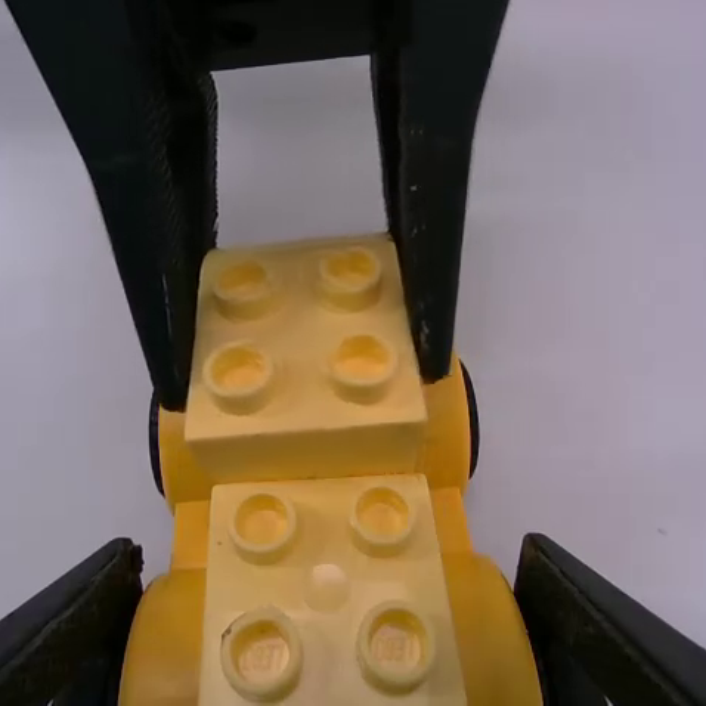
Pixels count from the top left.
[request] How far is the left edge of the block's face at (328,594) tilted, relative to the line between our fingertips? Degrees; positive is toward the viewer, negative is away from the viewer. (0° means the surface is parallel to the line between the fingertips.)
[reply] -4
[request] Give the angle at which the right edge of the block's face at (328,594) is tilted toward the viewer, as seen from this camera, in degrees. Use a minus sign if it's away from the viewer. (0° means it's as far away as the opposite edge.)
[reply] 5
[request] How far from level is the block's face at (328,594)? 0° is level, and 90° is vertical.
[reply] 5°
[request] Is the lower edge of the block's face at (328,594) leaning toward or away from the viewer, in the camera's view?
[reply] toward the viewer
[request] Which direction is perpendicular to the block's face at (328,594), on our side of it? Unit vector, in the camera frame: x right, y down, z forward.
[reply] [-0.05, -0.66, -0.75]
